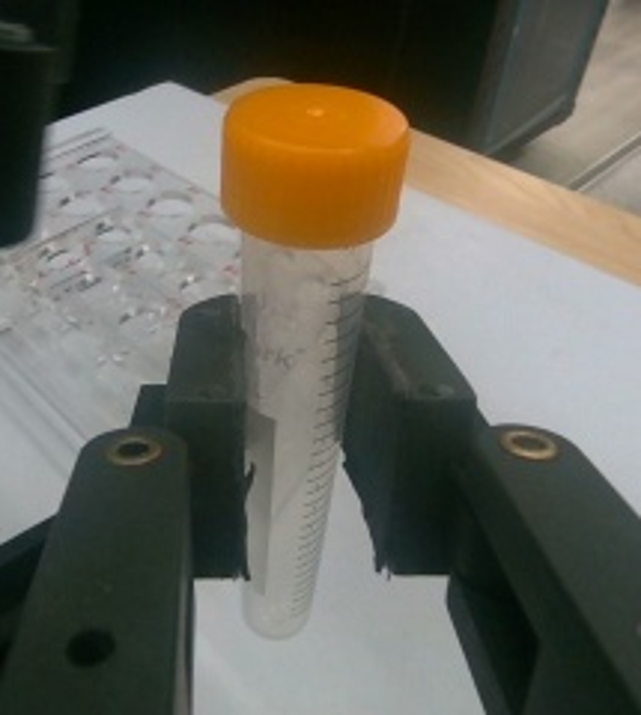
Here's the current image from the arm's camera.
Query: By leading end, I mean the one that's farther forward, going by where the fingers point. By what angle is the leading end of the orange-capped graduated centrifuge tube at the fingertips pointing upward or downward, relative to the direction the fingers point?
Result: 66 degrees down
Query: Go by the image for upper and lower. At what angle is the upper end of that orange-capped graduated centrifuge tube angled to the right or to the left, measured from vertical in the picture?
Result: 4 degrees right
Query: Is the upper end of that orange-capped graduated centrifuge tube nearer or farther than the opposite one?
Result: nearer
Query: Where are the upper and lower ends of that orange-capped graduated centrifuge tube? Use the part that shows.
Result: (316,85) and (279,637)
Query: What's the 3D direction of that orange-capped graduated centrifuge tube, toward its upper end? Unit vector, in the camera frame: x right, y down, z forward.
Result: (0.07, -0.74, -0.67)
